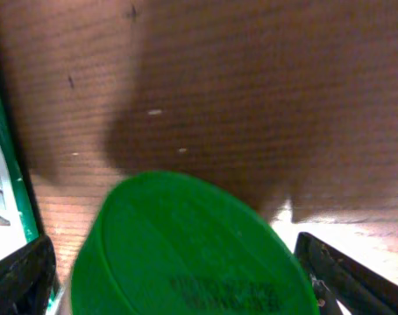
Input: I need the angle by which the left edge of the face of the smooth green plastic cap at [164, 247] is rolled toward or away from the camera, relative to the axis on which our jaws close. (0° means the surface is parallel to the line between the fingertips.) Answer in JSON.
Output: {"direction": "none", "degrees": 0}
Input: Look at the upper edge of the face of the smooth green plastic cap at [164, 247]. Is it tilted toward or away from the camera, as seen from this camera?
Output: away
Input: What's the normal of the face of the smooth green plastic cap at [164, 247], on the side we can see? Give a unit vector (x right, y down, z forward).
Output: x=0.09, y=-0.53, z=-0.85
